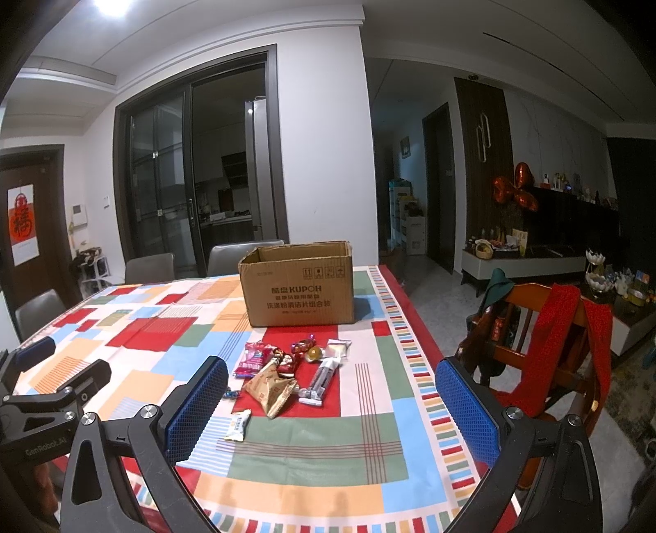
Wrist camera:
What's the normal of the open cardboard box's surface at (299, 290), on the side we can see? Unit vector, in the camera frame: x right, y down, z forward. x=-0.04, y=0.32, z=-0.95
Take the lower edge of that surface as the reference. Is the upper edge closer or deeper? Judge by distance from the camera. Closer
